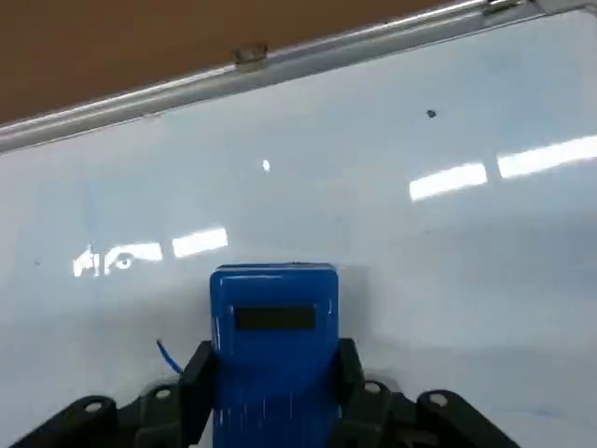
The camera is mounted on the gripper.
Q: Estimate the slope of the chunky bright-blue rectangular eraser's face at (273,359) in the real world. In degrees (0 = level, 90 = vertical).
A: 13 deg
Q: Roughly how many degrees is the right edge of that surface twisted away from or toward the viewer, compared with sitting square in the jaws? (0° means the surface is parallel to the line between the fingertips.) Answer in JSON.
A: {"direction": "away", "degrees": 2}
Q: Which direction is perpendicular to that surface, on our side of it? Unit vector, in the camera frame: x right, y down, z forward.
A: (0.03, 0.00, -1.00)
